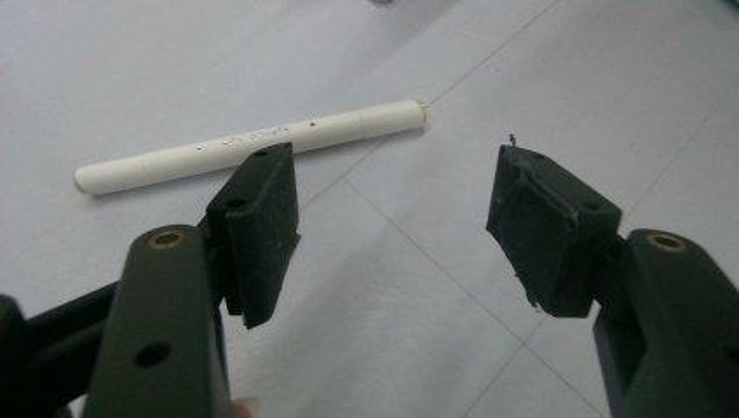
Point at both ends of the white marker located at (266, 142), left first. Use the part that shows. (74, 183) and (425, 109)
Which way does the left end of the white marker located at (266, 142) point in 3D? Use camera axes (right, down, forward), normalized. (-0.97, 0.22, -0.06)
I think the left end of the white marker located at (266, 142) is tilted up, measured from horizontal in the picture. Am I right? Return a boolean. false
